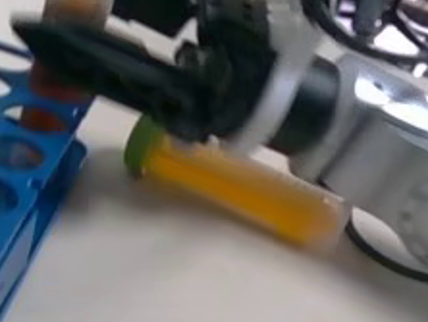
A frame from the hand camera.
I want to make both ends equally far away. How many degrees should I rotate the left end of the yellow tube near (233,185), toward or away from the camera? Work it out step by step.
Ends: left (127,142); right (341,230)
Axis, right to left (right, down, forward): [-0.92, -0.38, 0.11]
Result: Turn it 4° toward the camera

